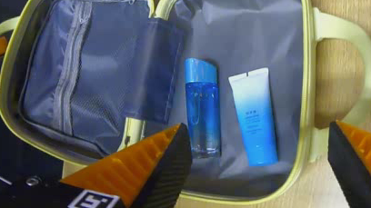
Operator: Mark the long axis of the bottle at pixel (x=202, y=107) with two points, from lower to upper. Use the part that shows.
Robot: (x=206, y=157) and (x=199, y=58)
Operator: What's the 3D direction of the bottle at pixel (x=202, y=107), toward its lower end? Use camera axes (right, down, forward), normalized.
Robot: (0.03, 1.00, -0.07)
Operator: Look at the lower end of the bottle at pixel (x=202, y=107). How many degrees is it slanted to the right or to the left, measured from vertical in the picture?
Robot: 4 degrees right
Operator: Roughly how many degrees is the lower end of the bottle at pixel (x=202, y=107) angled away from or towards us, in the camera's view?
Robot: 3 degrees towards
